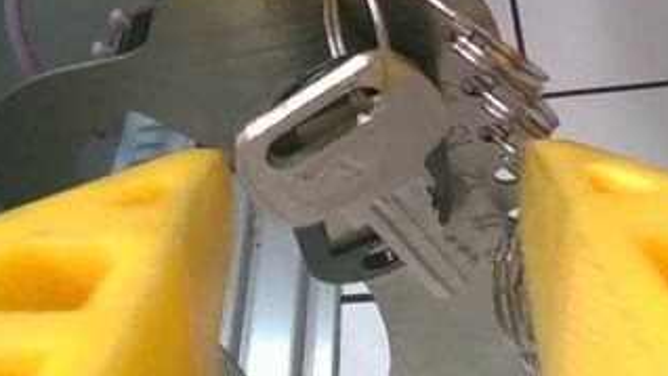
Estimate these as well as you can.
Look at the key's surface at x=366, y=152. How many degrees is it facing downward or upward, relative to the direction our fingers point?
5 deg down
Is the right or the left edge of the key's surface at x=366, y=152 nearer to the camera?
left
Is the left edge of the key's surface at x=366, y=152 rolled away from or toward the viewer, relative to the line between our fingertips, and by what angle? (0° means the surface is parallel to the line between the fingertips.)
8 deg toward
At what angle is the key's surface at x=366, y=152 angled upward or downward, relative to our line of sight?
49 deg down
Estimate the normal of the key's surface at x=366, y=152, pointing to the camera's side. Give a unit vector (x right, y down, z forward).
x=0.12, y=0.77, z=-0.62
